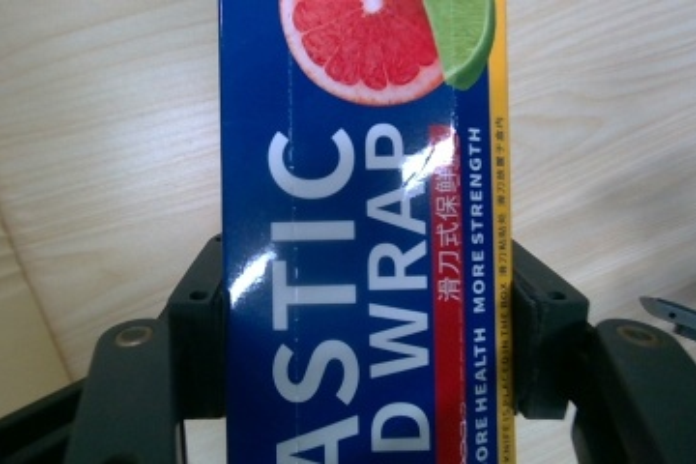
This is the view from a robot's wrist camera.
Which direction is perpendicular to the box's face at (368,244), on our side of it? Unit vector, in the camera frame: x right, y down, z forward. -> (0.12, -0.01, -0.99)
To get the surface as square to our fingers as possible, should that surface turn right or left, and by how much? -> Turn it left by 2 degrees.
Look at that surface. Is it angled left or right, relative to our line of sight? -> Right.
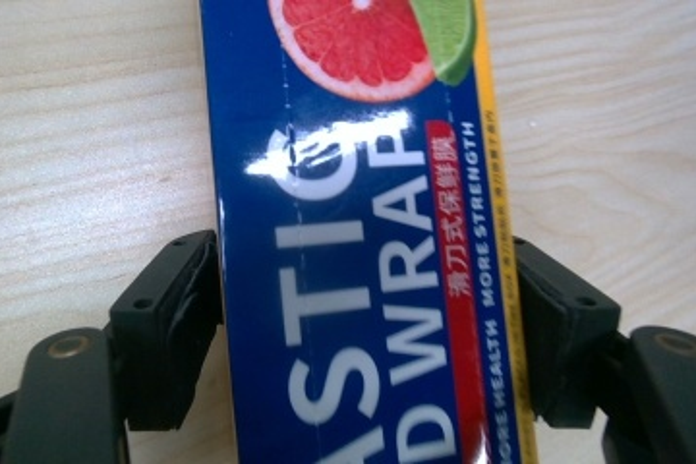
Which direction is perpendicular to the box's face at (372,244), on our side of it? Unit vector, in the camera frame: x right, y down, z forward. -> (0.22, -0.09, -0.97)
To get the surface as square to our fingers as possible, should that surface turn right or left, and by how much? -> Turn it left by 8 degrees.
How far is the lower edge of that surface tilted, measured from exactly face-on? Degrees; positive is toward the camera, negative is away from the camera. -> 4
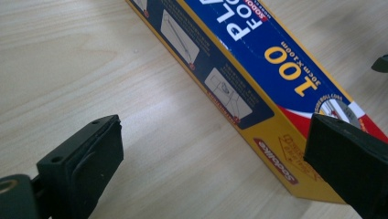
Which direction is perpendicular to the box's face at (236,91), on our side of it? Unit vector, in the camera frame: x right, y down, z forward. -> (-0.71, 0.56, -0.44)
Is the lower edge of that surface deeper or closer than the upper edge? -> Deeper.
